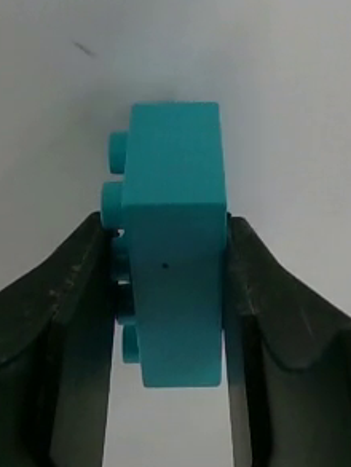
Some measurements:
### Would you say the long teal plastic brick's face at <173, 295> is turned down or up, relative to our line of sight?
down

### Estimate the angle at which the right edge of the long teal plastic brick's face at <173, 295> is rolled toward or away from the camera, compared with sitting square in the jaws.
2° away from the camera

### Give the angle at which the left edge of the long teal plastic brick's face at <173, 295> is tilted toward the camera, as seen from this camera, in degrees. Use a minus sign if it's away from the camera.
1

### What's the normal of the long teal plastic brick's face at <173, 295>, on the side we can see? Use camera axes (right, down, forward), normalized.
[0.01, 0.67, -0.74]

